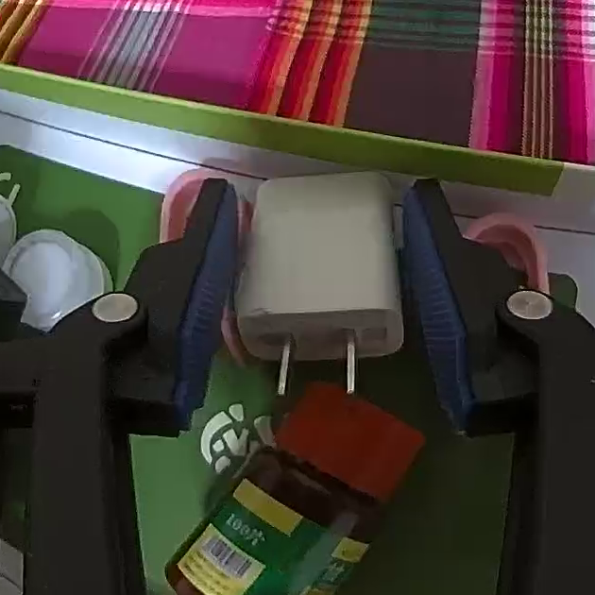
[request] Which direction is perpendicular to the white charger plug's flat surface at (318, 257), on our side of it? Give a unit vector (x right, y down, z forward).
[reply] [-0.19, -0.41, -0.89]
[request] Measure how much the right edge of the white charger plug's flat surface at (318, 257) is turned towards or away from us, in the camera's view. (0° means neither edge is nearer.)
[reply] 11° towards
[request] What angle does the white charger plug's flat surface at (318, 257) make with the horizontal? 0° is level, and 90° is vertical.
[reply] 11°
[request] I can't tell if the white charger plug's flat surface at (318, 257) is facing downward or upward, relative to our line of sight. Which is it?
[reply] Up
